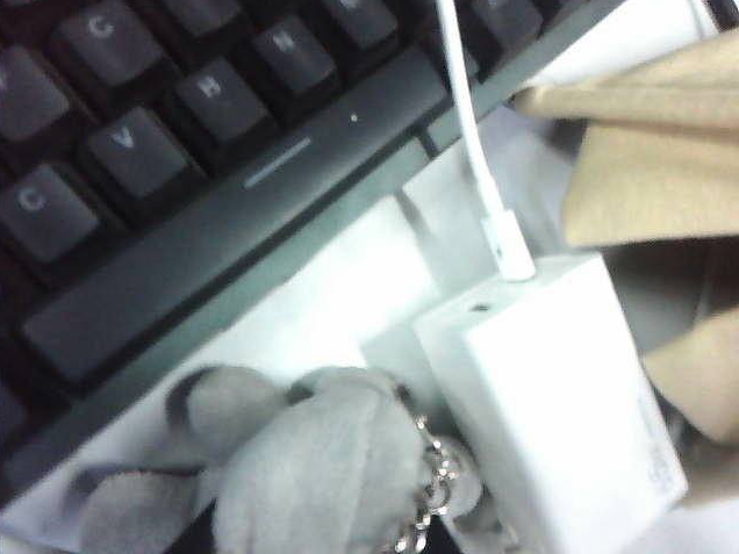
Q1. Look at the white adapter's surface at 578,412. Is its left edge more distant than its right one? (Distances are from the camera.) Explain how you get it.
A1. Normal (right, down, forward): (0.32, -0.01, -0.95)
Result: no

